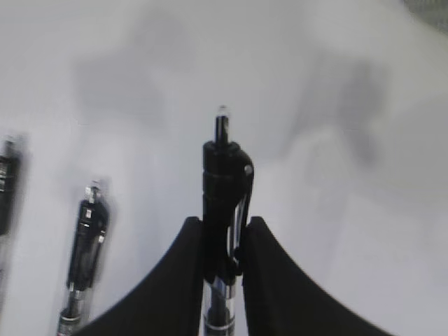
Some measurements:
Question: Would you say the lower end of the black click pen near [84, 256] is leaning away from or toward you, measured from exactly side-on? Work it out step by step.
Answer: Ends: lower [67, 335]; upper [99, 186]
Axis, upper to lower (right, down, forward): (-0.26, 0.94, 0.22)
Result: away from me

